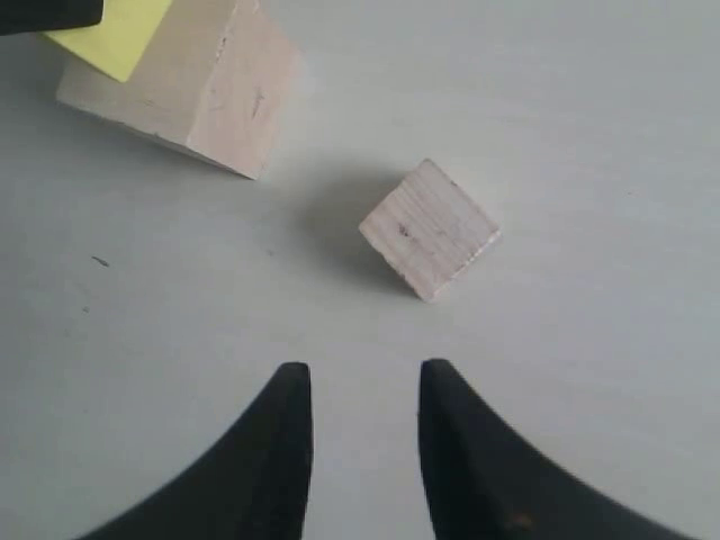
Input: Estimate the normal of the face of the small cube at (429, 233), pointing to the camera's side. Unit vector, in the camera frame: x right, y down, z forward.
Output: x=-0.25, y=-0.06, z=-0.97
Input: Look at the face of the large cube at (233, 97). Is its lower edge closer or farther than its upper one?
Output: farther
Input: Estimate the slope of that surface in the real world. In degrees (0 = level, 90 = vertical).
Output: 90 degrees
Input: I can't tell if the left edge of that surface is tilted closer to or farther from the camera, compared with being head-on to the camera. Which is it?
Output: closer
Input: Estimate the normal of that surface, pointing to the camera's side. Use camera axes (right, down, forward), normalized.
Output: x=0.91, y=0.35, z=-0.23
